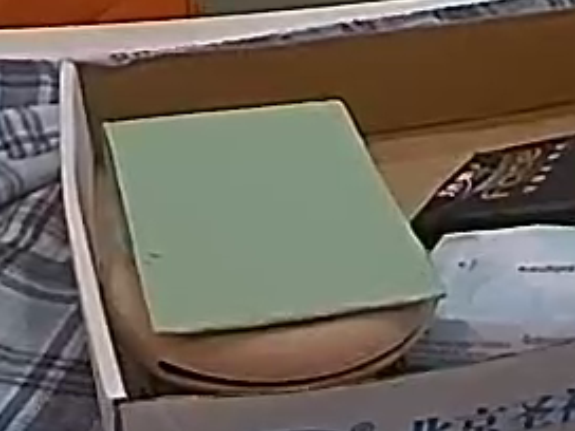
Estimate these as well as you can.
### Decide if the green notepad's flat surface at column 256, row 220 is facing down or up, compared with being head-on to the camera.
Up.

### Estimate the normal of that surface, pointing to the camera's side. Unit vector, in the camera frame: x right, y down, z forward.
(0.03, -0.77, -0.63)

